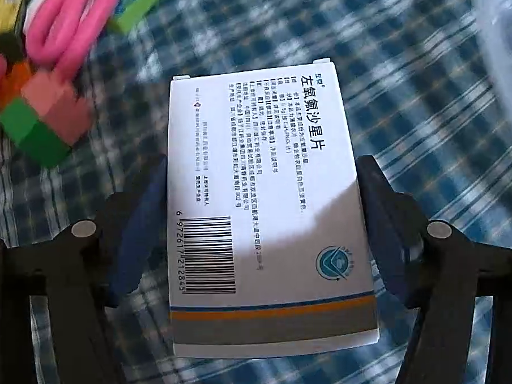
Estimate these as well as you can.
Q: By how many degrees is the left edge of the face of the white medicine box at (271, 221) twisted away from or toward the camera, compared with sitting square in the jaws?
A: 6 deg away.
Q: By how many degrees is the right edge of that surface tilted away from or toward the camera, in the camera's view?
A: 3 deg toward.
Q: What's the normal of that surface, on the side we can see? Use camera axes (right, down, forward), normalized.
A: [-0.10, -0.22, -0.97]
